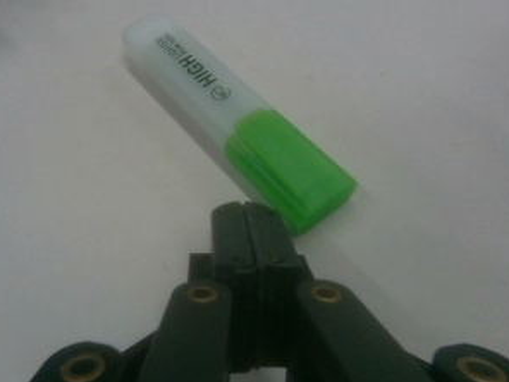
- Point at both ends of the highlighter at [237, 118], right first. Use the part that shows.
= [333, 212] and [133, 18]
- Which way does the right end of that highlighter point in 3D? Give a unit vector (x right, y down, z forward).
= (0.63, 0.68, -0.39)
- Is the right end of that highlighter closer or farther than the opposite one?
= closer
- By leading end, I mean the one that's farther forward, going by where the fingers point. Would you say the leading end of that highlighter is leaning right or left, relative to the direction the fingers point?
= left
